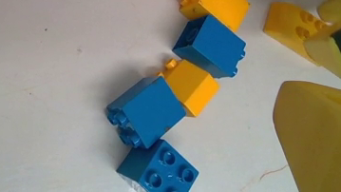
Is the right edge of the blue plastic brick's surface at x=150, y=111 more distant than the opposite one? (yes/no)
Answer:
Yes
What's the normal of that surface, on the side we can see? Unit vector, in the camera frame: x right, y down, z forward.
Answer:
[0.45, -0.04, -0.89]
